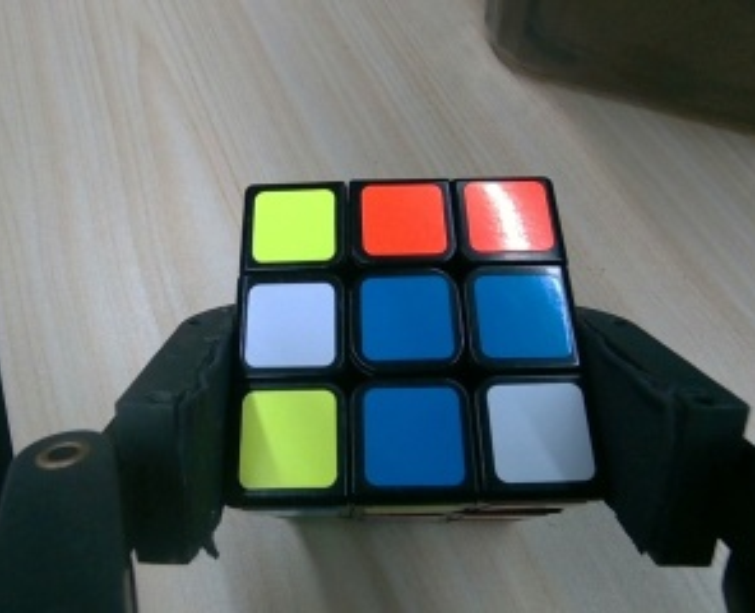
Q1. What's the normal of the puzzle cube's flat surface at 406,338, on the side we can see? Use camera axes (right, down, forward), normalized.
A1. [0.00, -0.37, -0.93]

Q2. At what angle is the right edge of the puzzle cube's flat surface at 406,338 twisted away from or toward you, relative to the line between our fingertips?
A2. toward me by 3 degrees

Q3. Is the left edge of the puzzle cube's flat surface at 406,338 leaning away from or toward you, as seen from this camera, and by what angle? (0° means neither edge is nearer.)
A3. toward me by 3 degrees

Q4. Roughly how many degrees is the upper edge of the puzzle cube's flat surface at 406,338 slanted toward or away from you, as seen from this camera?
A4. away from me by 19 degrees

